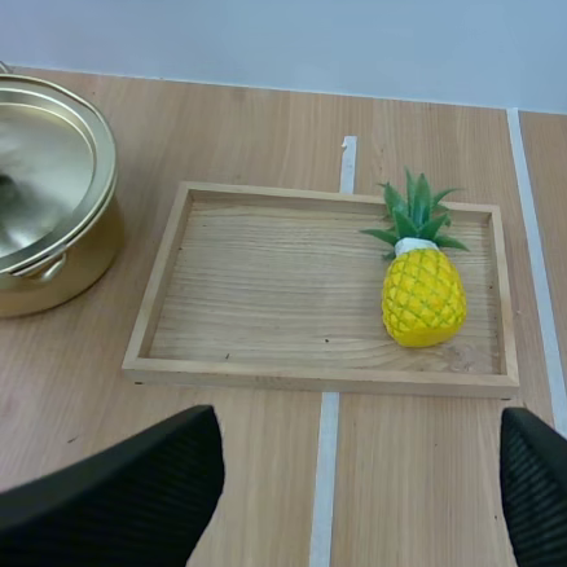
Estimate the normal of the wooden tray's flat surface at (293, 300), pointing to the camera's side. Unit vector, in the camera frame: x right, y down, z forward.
[-0.11, -0.51, -0.85]

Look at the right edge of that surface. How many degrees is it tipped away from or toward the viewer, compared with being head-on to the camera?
toward by 6°

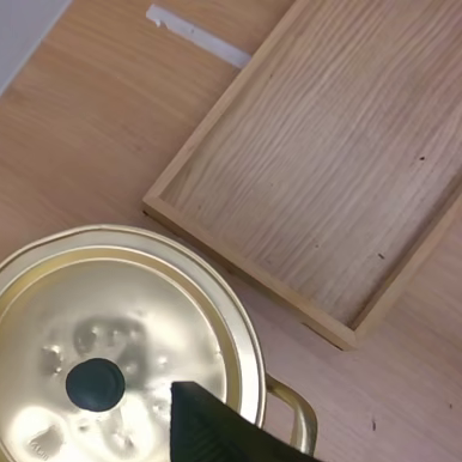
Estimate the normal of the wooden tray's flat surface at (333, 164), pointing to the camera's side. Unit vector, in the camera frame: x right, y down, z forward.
[0.12, -0.24, -0.96]

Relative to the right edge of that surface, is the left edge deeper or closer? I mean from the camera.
closer

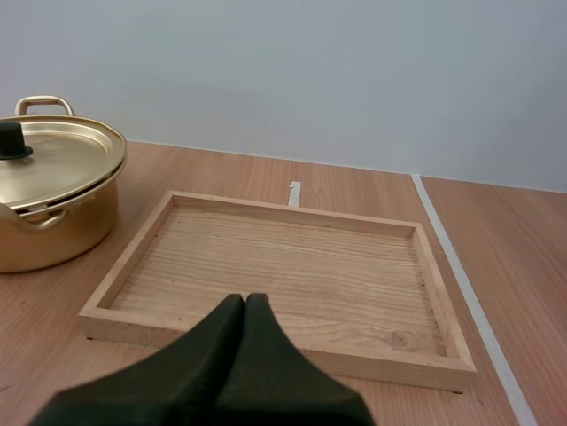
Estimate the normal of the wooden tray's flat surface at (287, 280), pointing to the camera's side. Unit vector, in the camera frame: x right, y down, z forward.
[0.08, -0.81, -0.58]

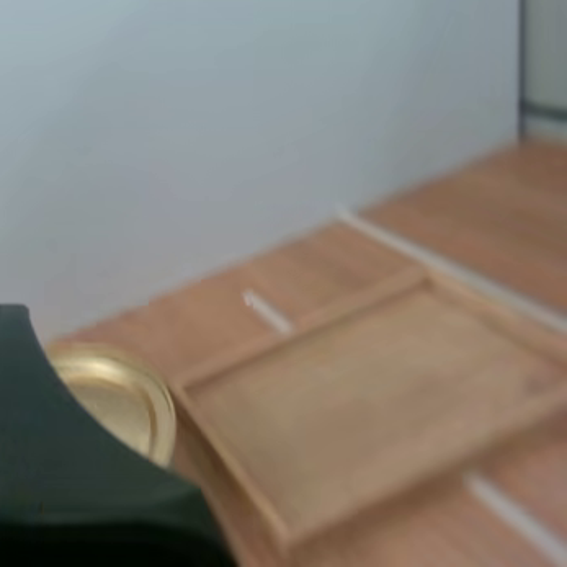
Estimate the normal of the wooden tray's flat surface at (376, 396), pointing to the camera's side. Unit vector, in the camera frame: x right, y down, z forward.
[-0.10, -0.70, -0.71]

